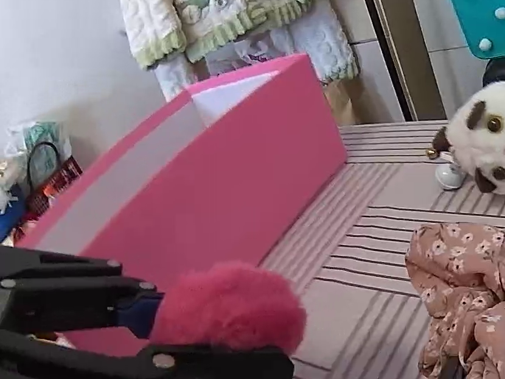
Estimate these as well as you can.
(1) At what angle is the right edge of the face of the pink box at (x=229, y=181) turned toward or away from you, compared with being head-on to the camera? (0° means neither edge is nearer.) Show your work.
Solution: Normal (right, down, forward): [0.64, 0.01, -0.77]
Result: 36° away.
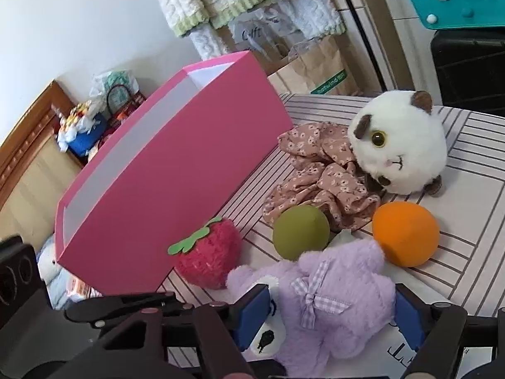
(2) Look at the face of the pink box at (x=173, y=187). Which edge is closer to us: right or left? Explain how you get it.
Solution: Normal (right, down, forward): [0.56, 0.24, -0.79]
Result: Left.
